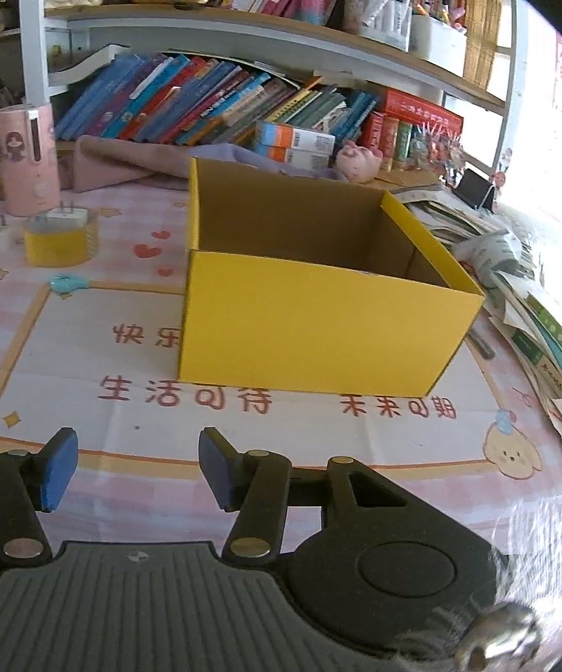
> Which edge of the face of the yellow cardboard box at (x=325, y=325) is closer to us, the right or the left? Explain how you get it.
Normal (right, down, forward): [0.15, 0.68, -0.72]
Result: left
